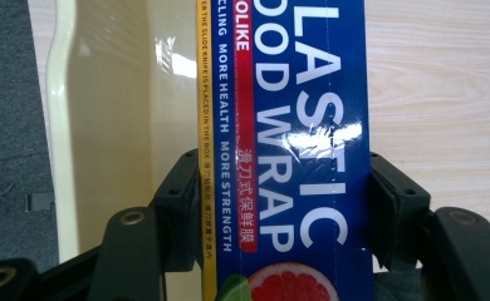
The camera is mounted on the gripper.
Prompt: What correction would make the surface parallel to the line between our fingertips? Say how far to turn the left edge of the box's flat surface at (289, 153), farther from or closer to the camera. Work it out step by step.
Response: Normal (right, down, forward): x=0.04, y=-0.05, z=-1.00
Line between the fingertips: x=1.00, y=0.00, z=-0.02
Result: turn it 4 degrees farther from the camera

